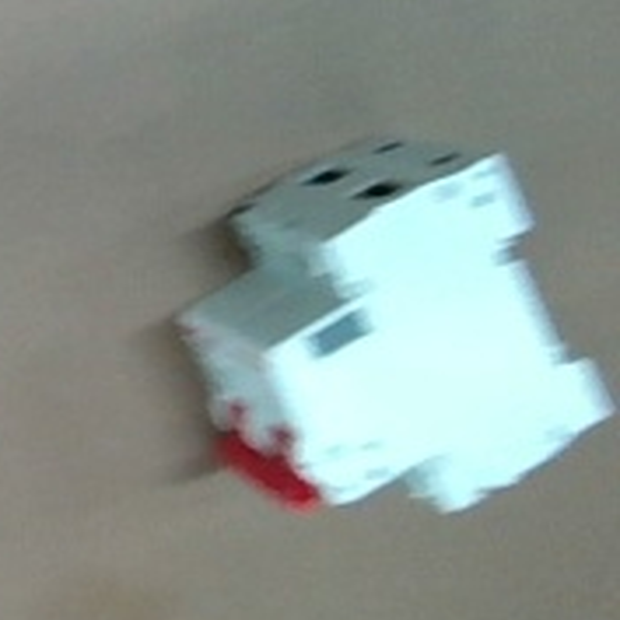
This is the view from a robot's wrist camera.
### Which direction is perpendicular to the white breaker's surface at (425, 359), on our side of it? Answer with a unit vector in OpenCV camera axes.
(0.56, 0.25, -0.79)

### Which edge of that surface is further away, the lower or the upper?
the lower edge

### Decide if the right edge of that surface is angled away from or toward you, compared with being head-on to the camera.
away from me

